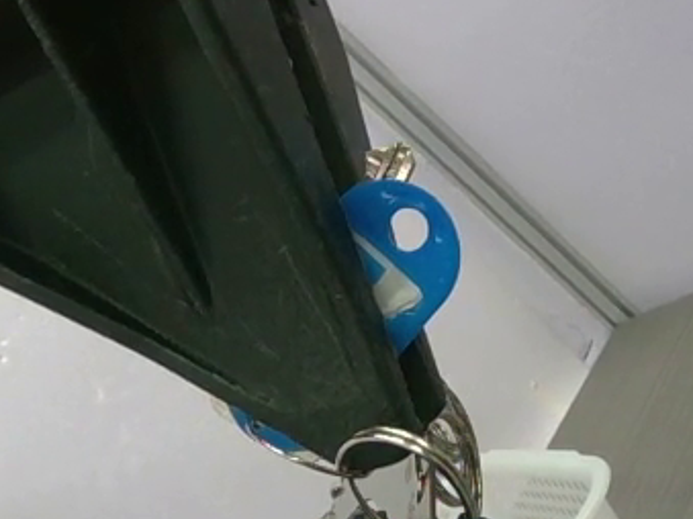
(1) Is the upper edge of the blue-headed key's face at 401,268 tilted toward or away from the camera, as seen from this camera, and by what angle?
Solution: Toward by 4°.
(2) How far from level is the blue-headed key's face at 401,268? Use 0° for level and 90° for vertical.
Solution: 87°.
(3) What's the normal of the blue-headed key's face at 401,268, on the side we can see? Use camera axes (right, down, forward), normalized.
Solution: x=-0.02, y=0.06, z=-1.00
